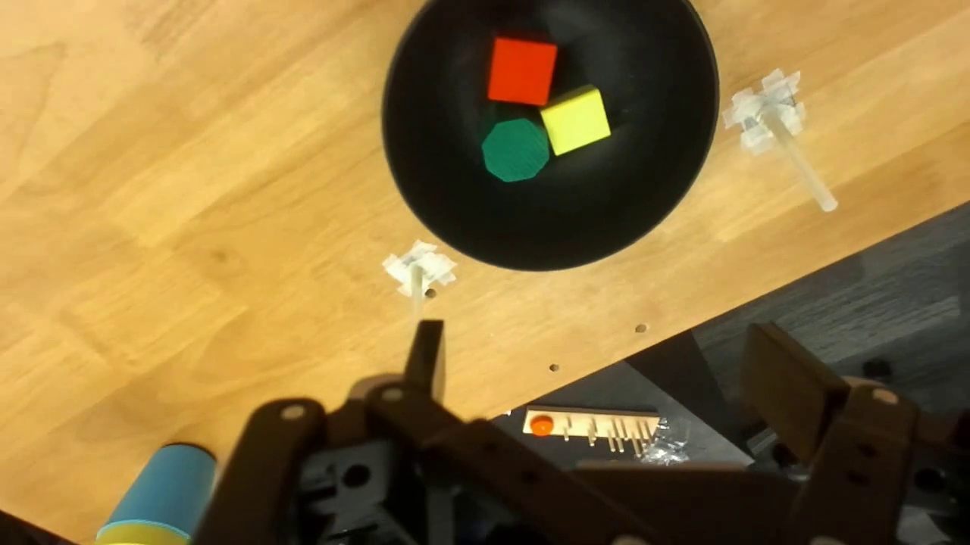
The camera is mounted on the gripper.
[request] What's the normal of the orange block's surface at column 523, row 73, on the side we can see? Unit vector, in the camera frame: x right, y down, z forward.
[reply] x=0.05, y=0.56, z=-0.82
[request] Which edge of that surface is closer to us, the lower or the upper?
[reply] The upper edge
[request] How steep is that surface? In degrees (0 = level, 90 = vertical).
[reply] 2°
